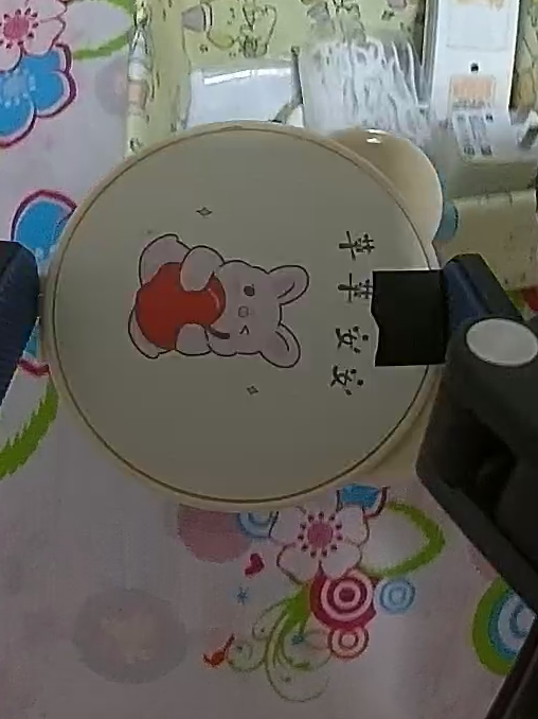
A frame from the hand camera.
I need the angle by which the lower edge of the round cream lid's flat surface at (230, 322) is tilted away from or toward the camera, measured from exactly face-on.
5 degrees toward the camera
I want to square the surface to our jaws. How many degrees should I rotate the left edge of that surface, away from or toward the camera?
turn it 4 degrees toward the camera
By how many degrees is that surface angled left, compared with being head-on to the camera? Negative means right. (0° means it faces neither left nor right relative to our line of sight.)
4
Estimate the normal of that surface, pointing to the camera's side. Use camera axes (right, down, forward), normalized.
x=-0.01, y=-0.04, z=-1.00
